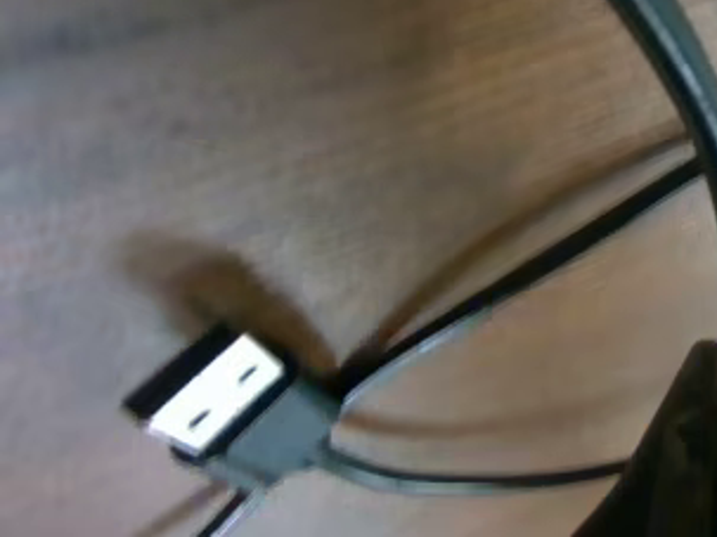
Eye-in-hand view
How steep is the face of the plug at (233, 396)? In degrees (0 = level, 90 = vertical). 11 degrees.
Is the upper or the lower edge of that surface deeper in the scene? The lower edge.
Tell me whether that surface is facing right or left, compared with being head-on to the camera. Right.
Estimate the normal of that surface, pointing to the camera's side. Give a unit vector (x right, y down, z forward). (0.26, 0.71, -0.65)
